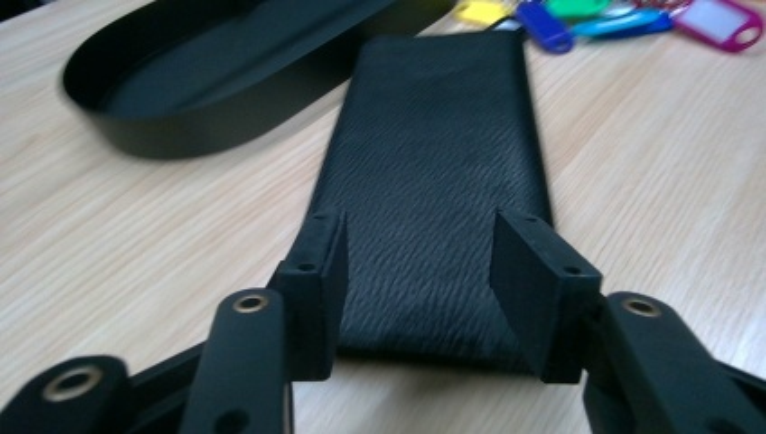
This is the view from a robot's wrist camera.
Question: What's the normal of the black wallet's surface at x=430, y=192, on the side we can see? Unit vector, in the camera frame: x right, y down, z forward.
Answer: (-0.11, -0.59, -0.80)

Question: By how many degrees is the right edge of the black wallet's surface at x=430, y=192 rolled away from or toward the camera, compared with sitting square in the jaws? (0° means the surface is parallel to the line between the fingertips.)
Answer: toward by 7 degrees

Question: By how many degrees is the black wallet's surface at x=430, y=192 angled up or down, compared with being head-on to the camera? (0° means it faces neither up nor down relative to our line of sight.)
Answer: up by 40 degrees

